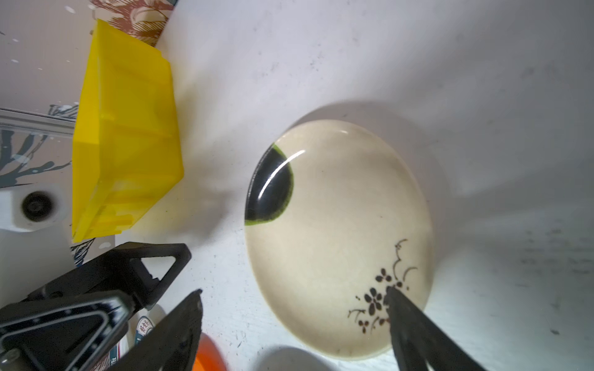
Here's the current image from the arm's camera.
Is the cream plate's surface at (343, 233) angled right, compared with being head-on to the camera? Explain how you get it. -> Normal (right, down, forward): [-0.62, -0.02, -0.78]
Result: No.
